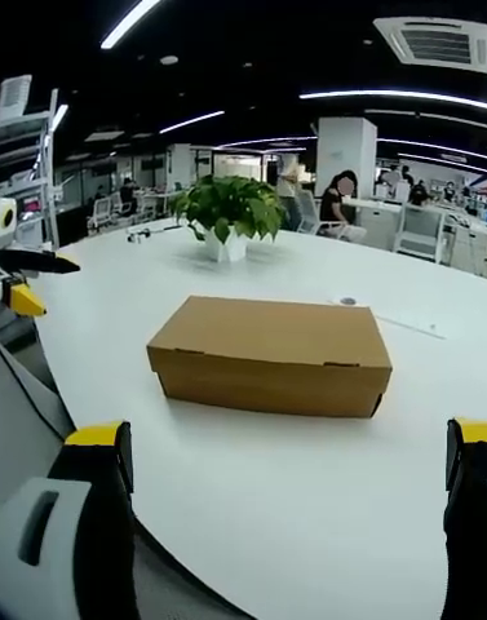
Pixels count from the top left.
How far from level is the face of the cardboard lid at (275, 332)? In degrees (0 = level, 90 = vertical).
1 degree

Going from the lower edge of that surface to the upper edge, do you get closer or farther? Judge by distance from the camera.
Farther

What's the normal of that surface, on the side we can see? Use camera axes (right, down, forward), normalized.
(-0.04, -0.89, -0.46)

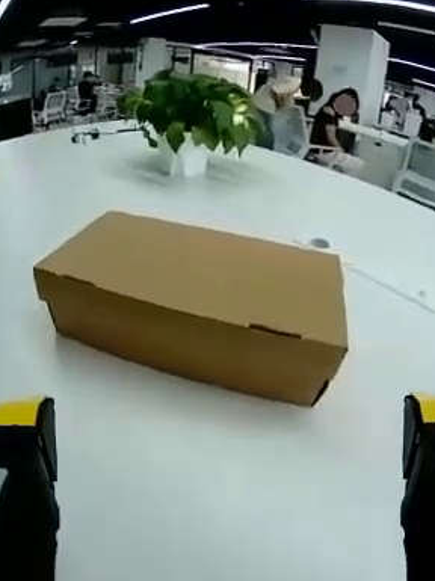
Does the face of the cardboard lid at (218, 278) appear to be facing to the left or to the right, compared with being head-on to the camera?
To the right

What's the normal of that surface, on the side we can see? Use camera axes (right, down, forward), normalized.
(0.08, -0.80, -0.60)

